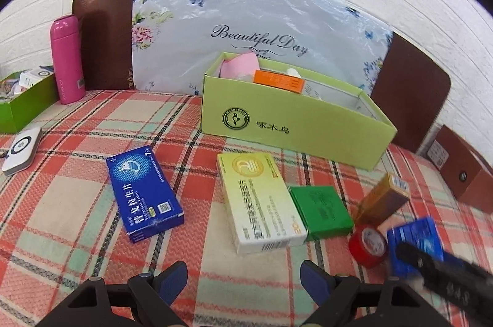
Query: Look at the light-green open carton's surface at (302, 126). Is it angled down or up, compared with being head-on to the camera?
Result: Down
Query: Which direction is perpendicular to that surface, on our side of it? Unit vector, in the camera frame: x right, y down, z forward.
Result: x=-0.07, y=0.66, z=-0.75
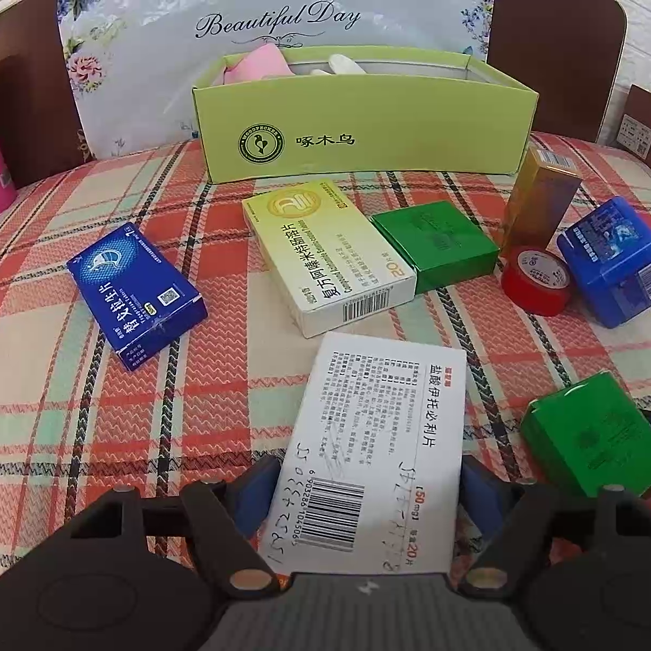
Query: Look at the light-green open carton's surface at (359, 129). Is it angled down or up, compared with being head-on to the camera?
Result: Down
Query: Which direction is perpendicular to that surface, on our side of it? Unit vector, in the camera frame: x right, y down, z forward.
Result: x=0.10, y=0.77, z=-0.63
